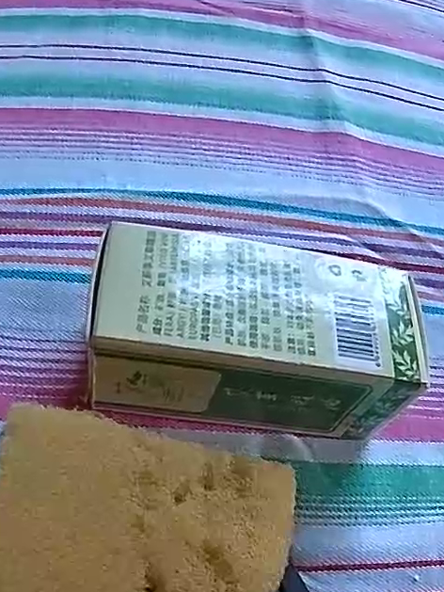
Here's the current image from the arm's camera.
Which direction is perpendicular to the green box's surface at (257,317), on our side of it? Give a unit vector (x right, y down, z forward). [0.21, -0.56, -0.80]
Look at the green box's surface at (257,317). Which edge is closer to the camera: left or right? the left edge
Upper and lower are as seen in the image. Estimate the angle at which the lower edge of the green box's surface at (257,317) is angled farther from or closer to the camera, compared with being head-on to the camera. 33 degrees closer to the camera
